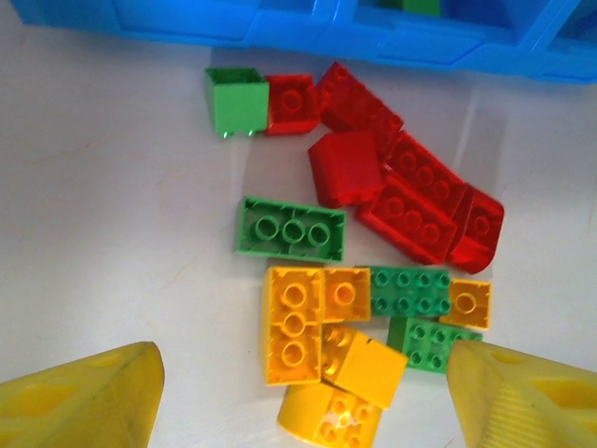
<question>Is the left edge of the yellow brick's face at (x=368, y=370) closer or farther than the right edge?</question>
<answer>closer</answer>
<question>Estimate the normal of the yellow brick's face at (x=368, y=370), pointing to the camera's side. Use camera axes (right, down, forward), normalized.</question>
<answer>(0.32, -0.12, -0.94)</answer>
